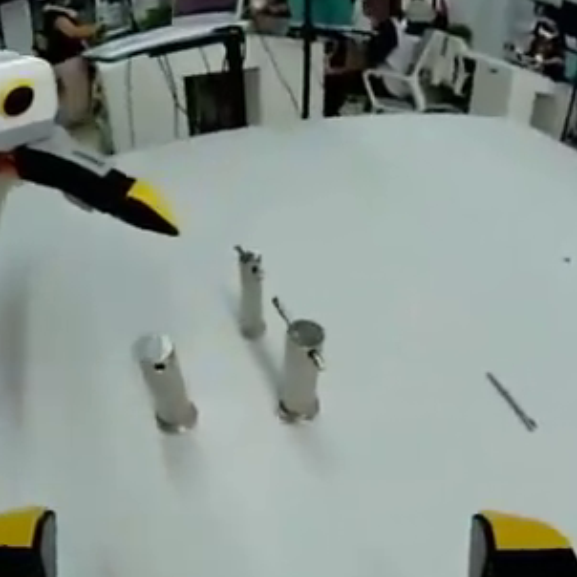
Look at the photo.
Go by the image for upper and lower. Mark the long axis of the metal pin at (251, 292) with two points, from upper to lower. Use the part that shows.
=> (250, 246) and (252, 339)
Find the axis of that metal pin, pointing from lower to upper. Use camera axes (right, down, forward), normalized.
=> x=0.04, y=-0.76, z=-0.65
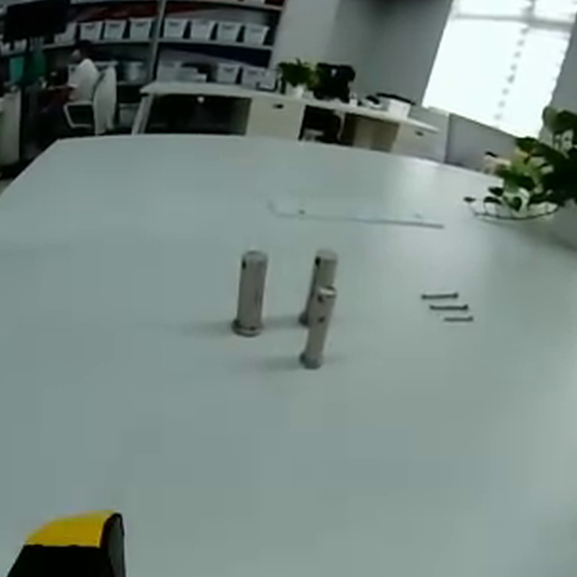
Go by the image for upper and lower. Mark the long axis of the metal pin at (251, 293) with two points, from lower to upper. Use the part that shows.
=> (247, 335) and (255, 250)
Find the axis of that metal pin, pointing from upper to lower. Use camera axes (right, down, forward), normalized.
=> x=-0.13, y=0.86, z=0.50
